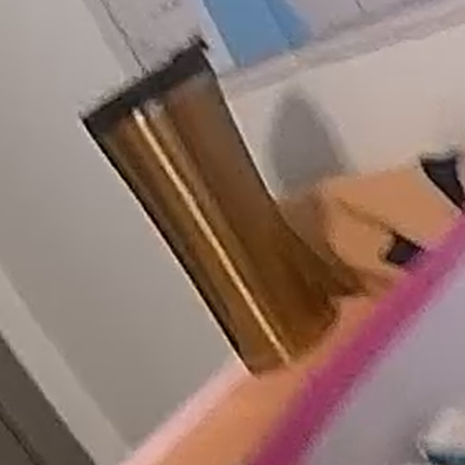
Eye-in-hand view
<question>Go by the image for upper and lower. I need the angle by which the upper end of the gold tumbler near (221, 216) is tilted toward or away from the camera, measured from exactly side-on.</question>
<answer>toward the camera by 16°</answer>
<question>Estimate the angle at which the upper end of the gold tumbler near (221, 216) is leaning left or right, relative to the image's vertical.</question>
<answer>left by 31°</answer>
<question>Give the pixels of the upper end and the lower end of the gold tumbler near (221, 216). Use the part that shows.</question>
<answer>(140, 77) and (306, 353)</answer>
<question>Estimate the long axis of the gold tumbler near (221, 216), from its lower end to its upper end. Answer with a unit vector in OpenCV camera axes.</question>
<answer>(-0.51, -0.81, -0.29)</answer>
